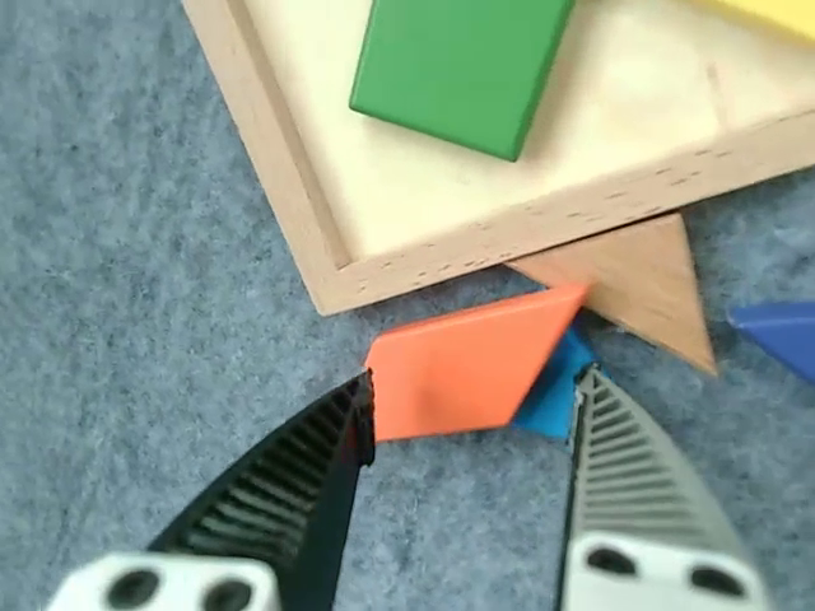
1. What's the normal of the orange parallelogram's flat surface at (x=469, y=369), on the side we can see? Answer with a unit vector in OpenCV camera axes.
(-0.48, 0.16, -0.86)
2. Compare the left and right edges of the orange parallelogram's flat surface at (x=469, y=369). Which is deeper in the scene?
the left edge
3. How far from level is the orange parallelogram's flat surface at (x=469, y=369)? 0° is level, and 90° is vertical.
16°
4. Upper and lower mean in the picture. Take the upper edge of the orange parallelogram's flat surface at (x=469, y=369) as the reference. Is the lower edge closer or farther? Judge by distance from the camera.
farther
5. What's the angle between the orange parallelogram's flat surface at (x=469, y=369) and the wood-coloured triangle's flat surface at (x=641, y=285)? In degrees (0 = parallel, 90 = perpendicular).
15°
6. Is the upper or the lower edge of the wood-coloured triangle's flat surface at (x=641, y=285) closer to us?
the upper edge
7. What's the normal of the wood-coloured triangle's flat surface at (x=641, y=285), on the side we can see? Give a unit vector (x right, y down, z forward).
(-0.28, 0.32, -0.90)
